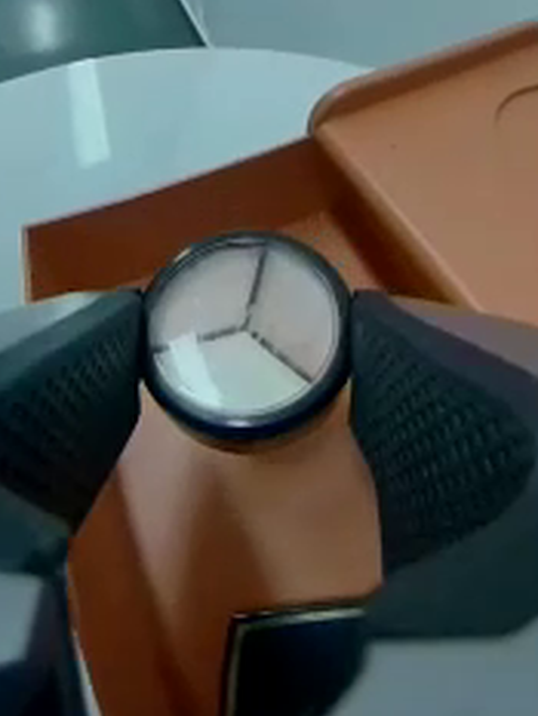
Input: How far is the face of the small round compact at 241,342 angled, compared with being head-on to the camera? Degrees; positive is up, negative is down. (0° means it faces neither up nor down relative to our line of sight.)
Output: 10
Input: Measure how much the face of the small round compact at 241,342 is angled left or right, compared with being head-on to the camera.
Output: 3° left
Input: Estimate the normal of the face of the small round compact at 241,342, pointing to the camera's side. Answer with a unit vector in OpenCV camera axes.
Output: (-0.01, -0.14, -0.99)
